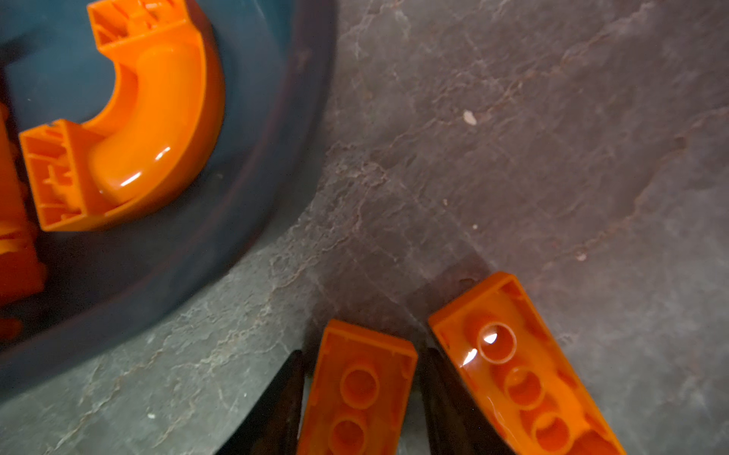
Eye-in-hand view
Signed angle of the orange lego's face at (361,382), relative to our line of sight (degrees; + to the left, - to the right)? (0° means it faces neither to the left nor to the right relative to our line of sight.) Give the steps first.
Normal (right, down, forward): [0.02, -0.12, -0.99]
Result: 0

